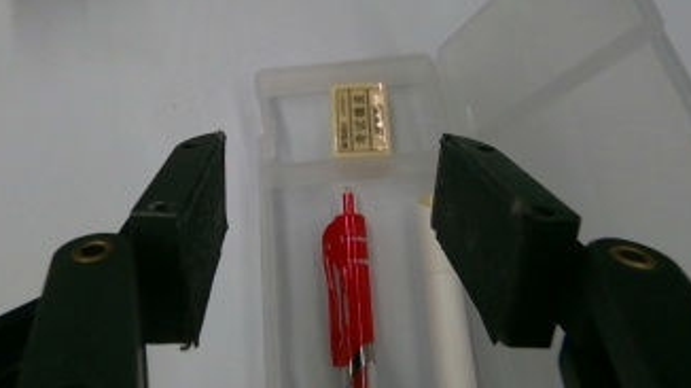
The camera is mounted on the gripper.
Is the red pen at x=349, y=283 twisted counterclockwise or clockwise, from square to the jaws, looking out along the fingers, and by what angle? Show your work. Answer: Ends: upper x=344, y=191; lower x=354, y=386
Axis, lower to upper (right, down, forward): (-0.04, -0.95, 0.30)
Fingers: (-0.12, -0.43, 0.90)
Result: 0 degrees.
